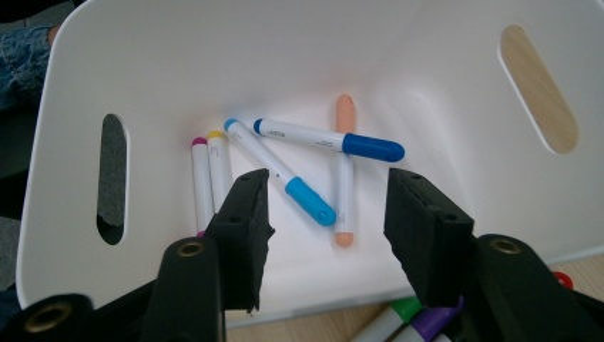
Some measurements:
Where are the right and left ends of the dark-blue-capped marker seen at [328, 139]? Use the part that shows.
[404, 154] and [254, 125]
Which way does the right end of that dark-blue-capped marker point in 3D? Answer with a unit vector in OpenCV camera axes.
[0.86, 0.22, -0.47]
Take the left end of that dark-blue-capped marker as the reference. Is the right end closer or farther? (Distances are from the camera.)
Closer.
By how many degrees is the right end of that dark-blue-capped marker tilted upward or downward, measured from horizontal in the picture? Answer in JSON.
{"direction": "down", "degrees": 11}
